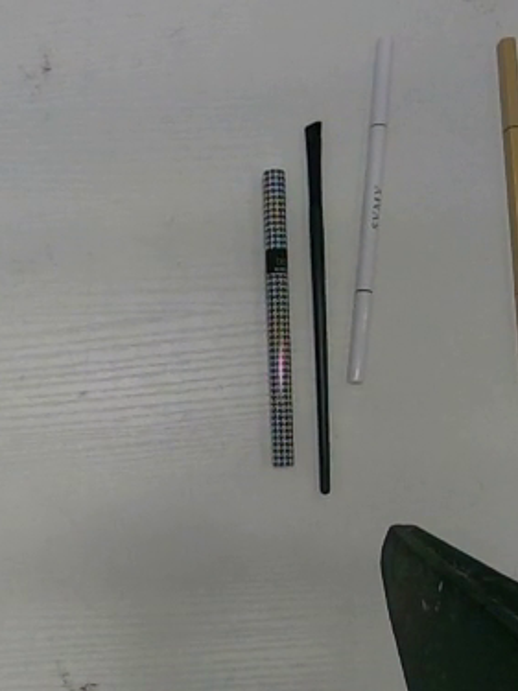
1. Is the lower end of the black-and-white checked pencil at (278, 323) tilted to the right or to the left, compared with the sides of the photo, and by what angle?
2 deg right
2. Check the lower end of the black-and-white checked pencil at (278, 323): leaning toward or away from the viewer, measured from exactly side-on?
toward
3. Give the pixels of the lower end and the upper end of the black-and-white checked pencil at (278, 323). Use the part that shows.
(283, 467) and (272, 170)
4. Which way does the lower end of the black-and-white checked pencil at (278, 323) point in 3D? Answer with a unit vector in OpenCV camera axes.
x=0.04, y=0.99, z=-0.13
